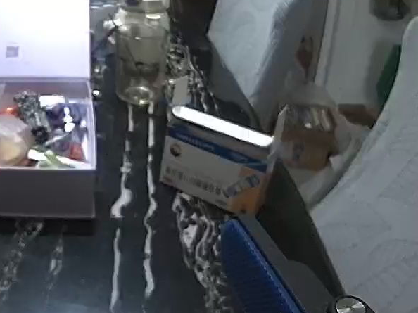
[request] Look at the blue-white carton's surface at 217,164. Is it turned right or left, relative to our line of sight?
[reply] Left.
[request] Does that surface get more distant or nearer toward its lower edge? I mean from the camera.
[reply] More distant.
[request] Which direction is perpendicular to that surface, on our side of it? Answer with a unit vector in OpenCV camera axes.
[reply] (-0.43, 0.36, -0.83)
